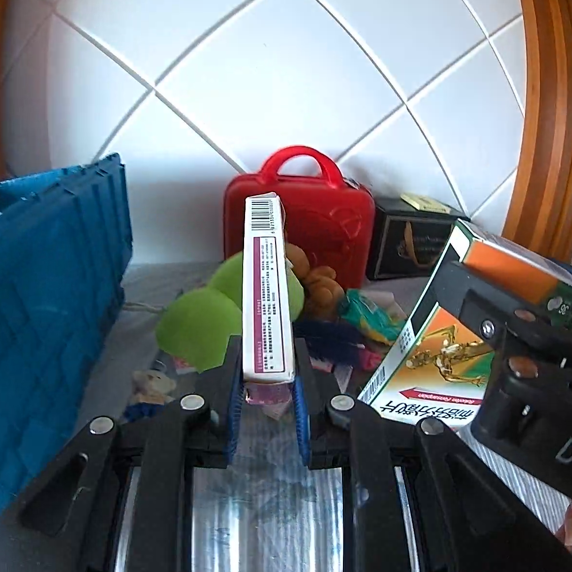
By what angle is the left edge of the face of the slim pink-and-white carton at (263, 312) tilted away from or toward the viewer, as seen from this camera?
1 deg toward the viewer
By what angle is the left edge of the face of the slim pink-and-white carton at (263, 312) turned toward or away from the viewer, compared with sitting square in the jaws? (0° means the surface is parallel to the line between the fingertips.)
0 deg
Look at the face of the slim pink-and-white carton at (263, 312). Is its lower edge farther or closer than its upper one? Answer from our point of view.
Closer
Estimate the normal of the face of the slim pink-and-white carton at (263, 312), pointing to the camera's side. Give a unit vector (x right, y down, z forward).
x=0.08, y=-0.62, z=-0.78
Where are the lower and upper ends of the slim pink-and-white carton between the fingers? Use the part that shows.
(267, 384) and (264, 193)
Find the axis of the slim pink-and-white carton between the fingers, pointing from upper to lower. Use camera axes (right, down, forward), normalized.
x=0.05, y=0.79, z=-0.61
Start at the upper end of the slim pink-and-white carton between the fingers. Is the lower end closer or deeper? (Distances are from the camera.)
Closer
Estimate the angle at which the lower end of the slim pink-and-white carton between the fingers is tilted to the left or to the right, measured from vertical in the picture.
1 deg to the right
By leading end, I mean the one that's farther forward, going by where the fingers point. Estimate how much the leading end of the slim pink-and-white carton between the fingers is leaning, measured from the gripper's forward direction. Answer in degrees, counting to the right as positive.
0
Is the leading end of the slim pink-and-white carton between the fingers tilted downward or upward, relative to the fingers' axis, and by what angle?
34 deg upward
